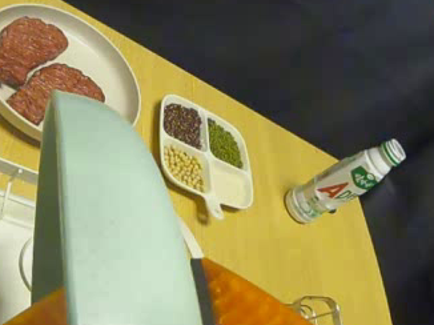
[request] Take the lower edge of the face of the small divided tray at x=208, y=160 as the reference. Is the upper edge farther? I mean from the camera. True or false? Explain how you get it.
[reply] Normal (right, down, forward): [0.68, -0.45, -0.58]
Result: true
